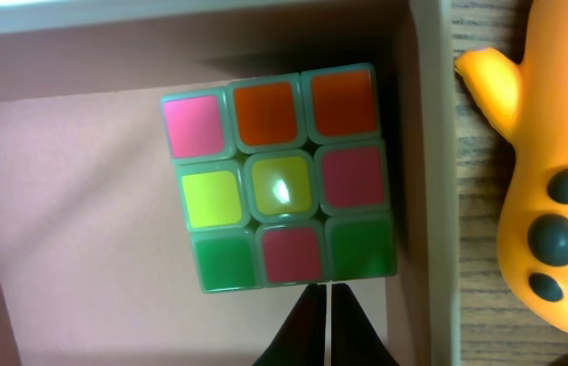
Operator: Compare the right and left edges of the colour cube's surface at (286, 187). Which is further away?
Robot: the left edge
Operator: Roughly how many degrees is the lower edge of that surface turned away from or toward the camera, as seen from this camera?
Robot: 9 deg away from the camera
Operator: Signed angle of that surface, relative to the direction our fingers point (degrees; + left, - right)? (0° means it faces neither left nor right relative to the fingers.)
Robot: 4
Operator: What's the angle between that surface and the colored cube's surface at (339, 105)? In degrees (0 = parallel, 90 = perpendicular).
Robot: 1 deg
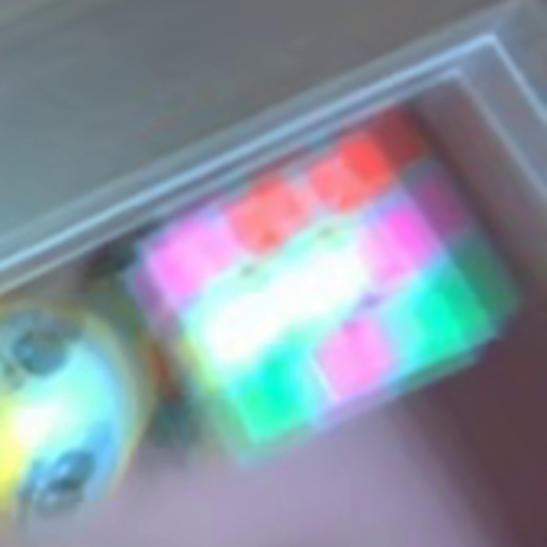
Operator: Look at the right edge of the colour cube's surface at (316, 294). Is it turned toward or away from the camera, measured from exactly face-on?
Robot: away from the camera
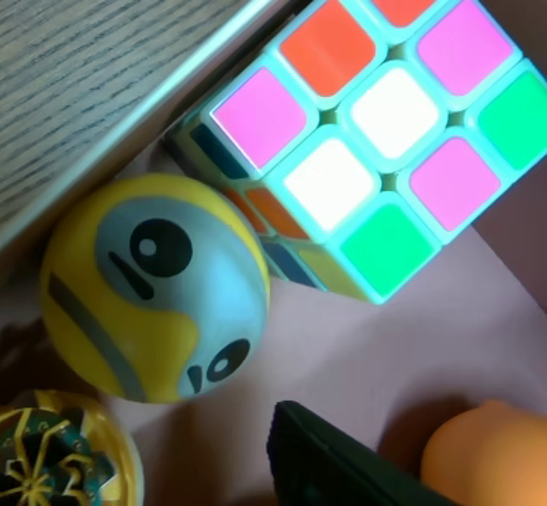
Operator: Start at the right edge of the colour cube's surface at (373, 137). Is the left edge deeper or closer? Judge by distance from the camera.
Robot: closer
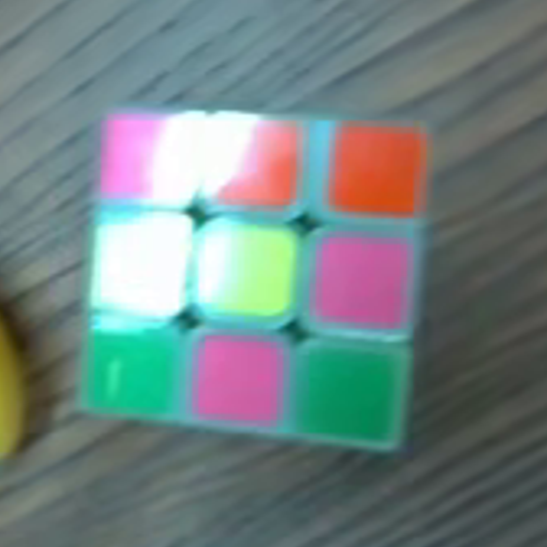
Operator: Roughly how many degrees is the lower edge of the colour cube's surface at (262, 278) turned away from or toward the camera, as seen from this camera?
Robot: 4 deg away from the camera
